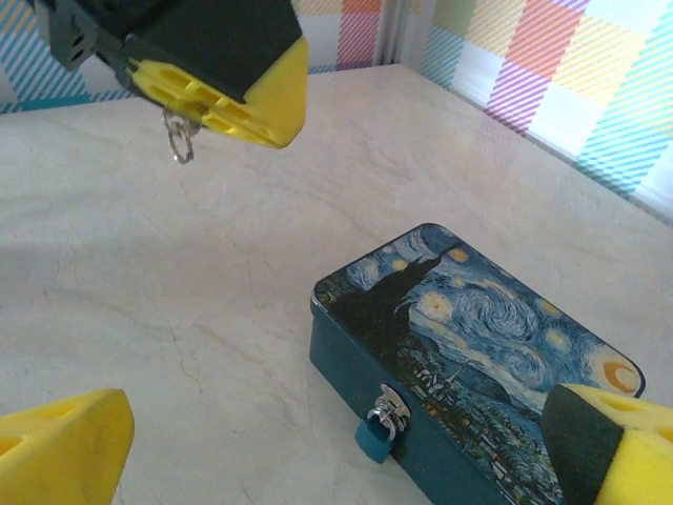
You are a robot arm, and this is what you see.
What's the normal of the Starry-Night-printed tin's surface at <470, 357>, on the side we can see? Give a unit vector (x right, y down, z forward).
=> (0.10, -0.71, -0.70)
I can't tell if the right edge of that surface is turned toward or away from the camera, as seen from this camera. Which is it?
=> Away
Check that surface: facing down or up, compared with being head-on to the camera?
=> Up
